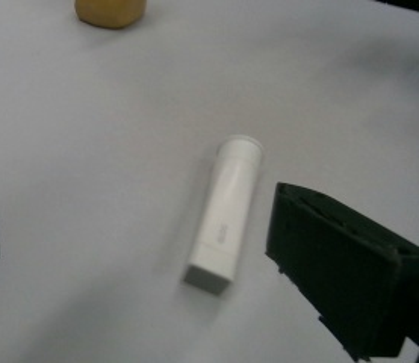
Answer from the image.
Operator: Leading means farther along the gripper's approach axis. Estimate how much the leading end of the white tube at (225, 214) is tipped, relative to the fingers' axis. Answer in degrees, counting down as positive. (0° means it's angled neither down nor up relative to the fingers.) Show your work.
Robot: Ends: upper (245, 137); lower (205, 291)
Axis, lower to upper (right, down, forward): [0.21, -0.70, 0.69]
Fingers: [-0.31, -0.30, 0.90]
Result: -33
